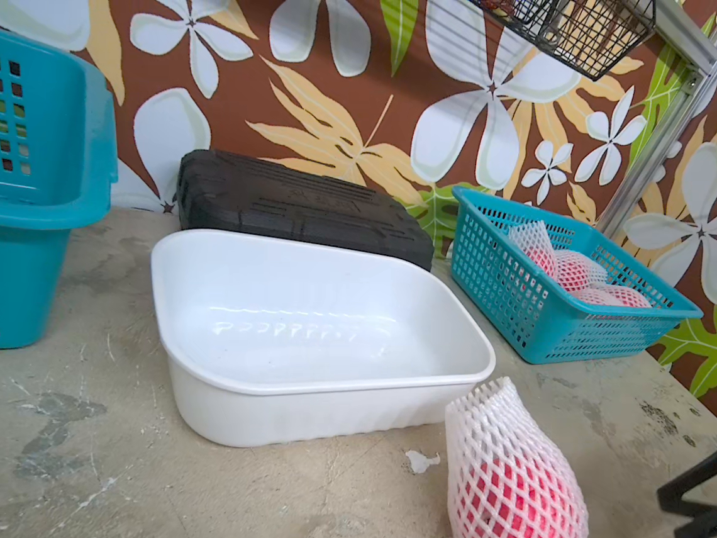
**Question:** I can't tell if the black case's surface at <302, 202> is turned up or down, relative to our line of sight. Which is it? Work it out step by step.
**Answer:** Normal (right, down, forward): x=0.30, y=-0.84, z=-0.45
Result: up

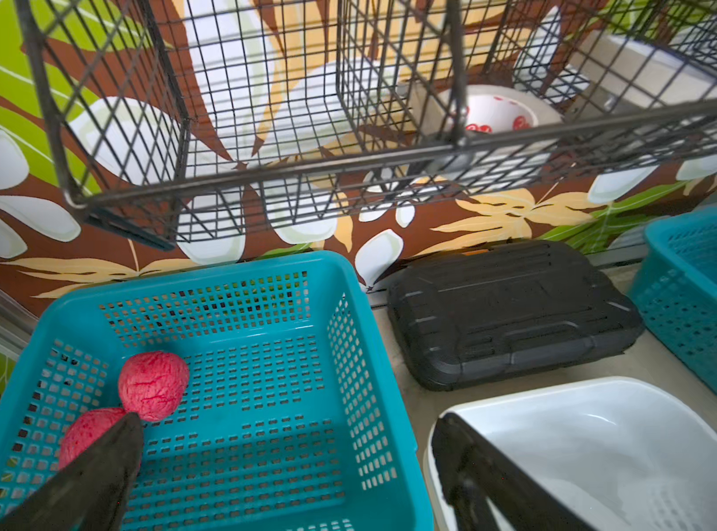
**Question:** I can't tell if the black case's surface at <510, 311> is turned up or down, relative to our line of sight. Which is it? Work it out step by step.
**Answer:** Normal (right, down, forward): x=0.09, y=-0.64, z=-0.76
Result: up

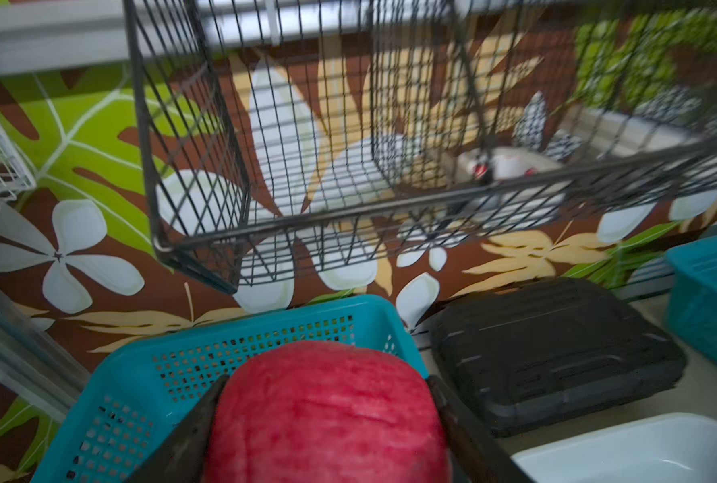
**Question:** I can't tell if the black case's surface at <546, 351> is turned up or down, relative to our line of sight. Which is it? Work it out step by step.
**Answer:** Normal (right, down, forward): x=-0.04, y=-0.80, z=-0.60
Result: up

